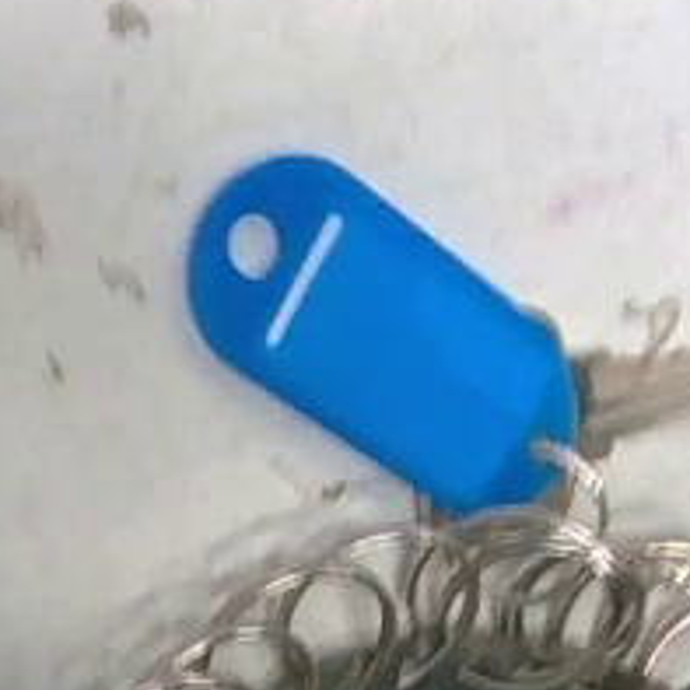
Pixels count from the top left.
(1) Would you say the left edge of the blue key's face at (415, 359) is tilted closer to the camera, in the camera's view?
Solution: Yep.
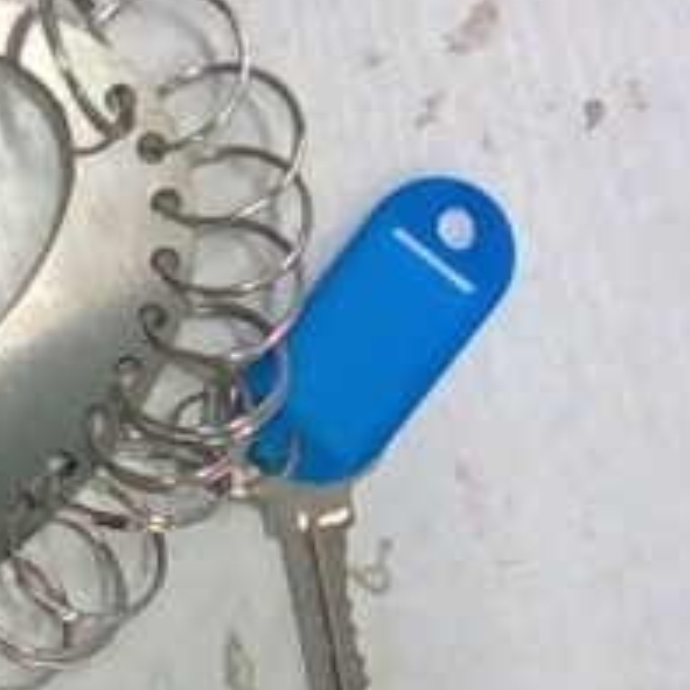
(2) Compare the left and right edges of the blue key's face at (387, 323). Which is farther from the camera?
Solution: The right edge.
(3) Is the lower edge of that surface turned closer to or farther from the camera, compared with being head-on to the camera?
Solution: Closer to the camera.
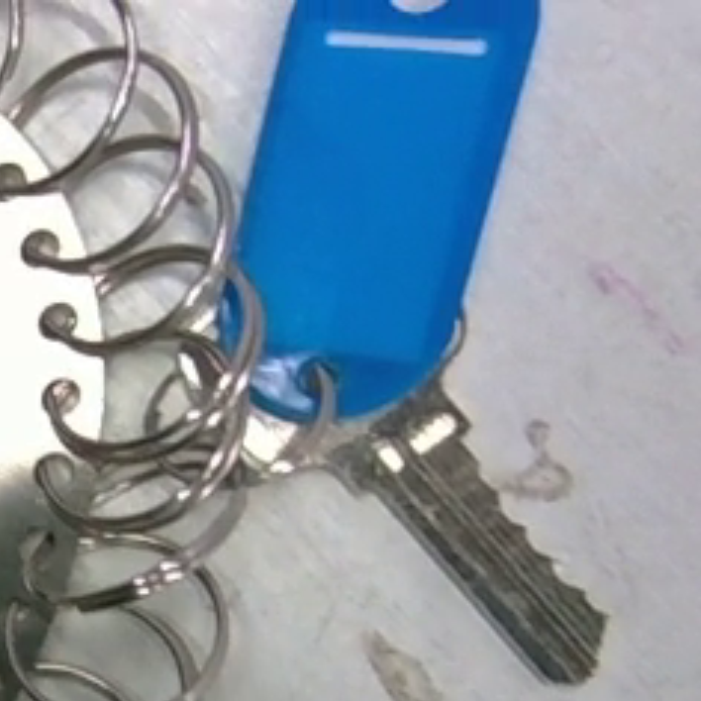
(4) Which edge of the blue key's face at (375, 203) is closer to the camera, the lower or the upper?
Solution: The lower edge.
